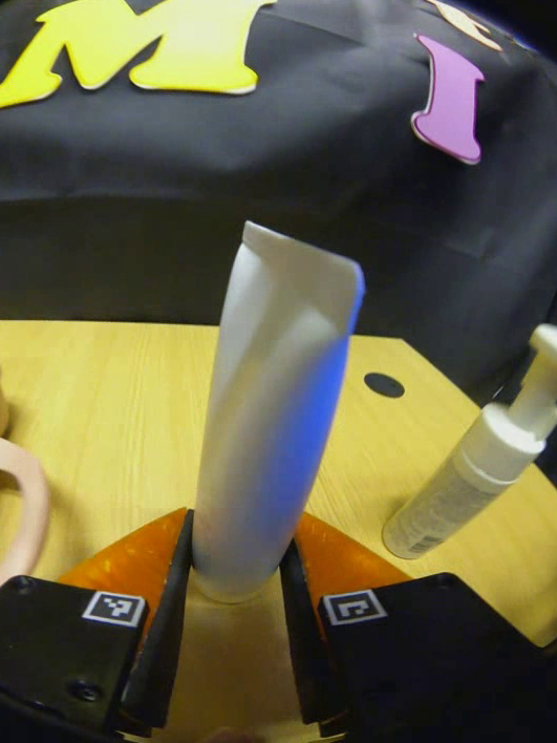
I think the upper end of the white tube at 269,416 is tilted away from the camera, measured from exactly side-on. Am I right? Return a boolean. false
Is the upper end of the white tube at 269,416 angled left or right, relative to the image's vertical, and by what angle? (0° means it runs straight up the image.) 12 degrees right
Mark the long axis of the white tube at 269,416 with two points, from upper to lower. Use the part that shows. 303,229 and 224,601
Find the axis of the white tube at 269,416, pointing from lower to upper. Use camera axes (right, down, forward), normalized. x=0.16, y=-0.93, z=-0.32
